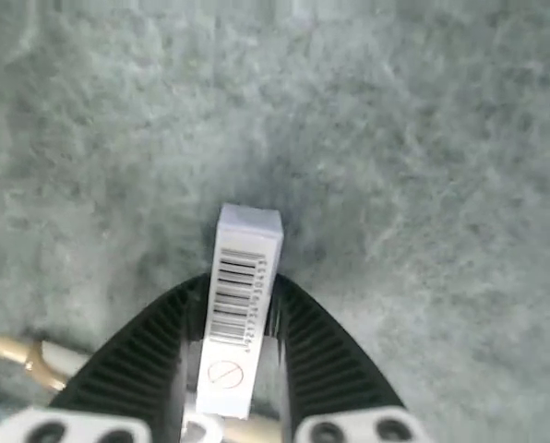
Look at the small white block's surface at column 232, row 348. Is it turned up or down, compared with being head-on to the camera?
down

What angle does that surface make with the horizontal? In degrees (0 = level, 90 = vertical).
0°

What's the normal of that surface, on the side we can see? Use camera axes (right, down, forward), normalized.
x=-0.01, y=0.41, z=-0.91

